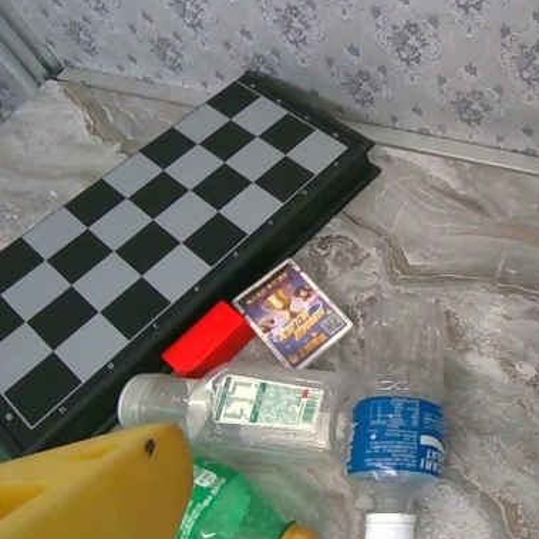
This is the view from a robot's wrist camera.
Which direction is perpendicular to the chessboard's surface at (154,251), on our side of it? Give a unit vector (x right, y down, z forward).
[-0.30, -0.50, -0.81]
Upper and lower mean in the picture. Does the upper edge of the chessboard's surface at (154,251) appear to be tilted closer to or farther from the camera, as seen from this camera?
farther from the camera
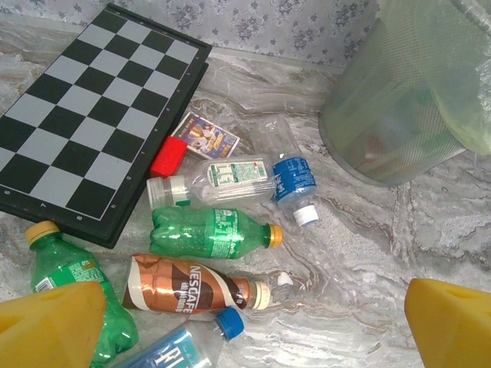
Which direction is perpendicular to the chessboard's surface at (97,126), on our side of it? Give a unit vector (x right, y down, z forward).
[0.25, -0.44, -0.86]
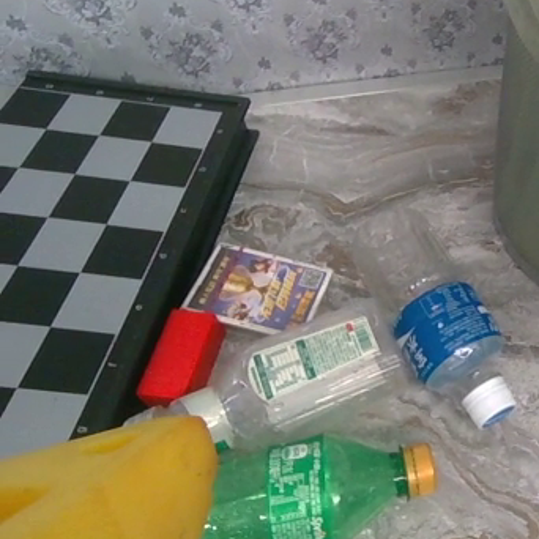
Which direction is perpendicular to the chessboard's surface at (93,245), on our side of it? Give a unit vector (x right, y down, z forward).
[-0.18, -0.52, -0.84]
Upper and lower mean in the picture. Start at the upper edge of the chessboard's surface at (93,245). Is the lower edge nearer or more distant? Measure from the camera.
nearer
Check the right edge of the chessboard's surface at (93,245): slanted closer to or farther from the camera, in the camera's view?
closer to the camera
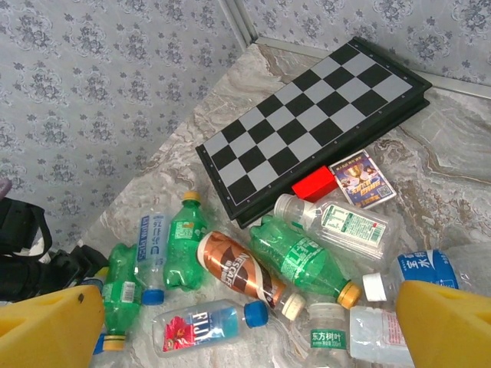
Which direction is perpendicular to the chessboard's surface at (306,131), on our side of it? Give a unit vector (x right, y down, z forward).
[-0.40, -0.46, -0.79]
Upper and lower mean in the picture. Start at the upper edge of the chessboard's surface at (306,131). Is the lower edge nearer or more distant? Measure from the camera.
nearer
